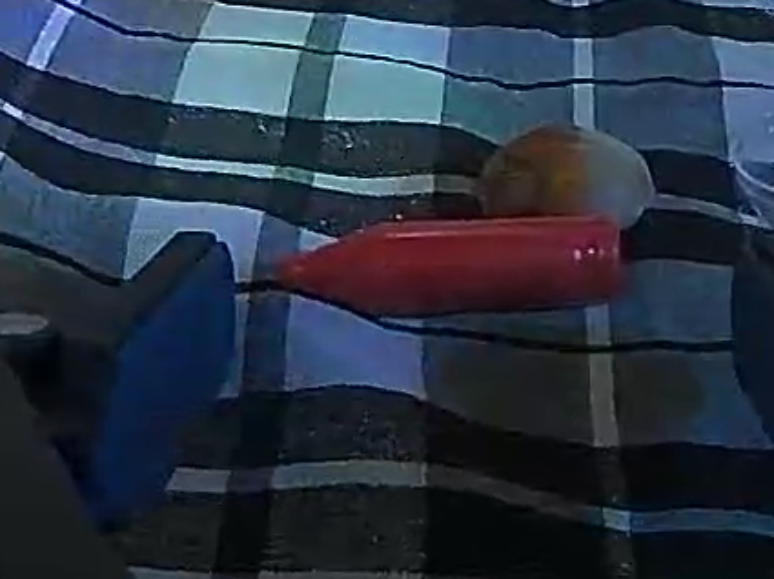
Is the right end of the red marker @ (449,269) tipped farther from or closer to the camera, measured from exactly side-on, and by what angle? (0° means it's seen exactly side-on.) Farther by 3 deg.
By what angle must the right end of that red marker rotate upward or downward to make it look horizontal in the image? Turn it down by 3 deg.
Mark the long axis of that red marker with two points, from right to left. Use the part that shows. (623,257) and (275,277)
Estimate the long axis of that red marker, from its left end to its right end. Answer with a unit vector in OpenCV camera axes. [1.00, -0.06, 0.01]
